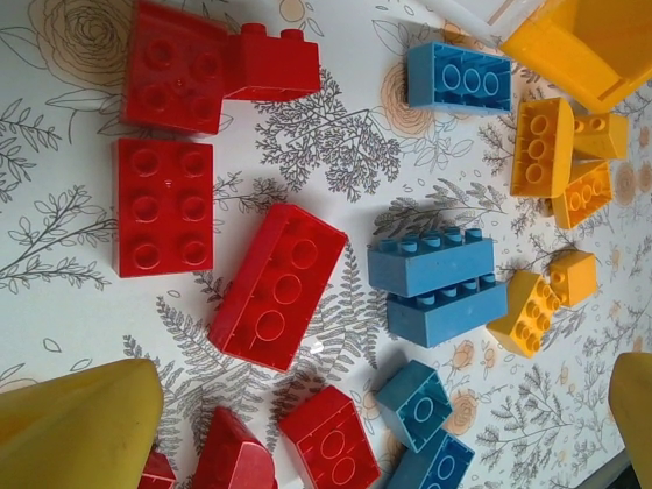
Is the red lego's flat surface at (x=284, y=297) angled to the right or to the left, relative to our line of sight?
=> To the right.
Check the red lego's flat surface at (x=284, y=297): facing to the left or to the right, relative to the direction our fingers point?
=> To the right.
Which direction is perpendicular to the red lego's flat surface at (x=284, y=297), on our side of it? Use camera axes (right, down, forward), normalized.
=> [0.45, 0.07, -0.89]
